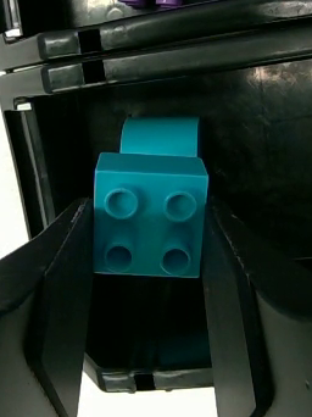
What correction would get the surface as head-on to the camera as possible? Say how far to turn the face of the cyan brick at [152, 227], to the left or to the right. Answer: Turn it 1 deg right.
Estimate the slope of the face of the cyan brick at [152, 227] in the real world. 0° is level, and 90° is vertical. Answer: 6 deg.
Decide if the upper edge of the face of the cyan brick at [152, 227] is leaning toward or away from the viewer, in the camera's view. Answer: Toward.
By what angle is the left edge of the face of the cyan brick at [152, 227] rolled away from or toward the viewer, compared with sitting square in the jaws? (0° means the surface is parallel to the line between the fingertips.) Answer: 0 deg.
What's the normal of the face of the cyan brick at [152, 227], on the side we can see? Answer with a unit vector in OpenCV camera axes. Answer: (0.00, 0.34, -0.94)
